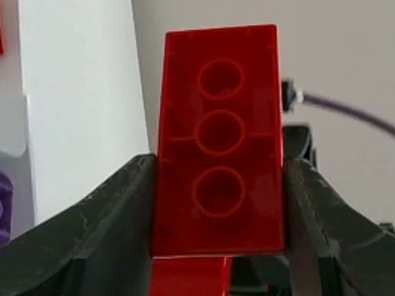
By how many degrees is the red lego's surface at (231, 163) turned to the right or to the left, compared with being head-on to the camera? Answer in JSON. {"direction": "left", "degrees": 7}
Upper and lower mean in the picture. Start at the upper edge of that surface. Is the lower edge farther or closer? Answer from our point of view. Closer
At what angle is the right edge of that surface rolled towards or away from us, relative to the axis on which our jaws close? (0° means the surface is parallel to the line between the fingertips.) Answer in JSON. {"direction": "towards", "degrees": 4}
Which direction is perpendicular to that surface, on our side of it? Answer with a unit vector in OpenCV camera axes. [-0.17, -0.40, -0.90]
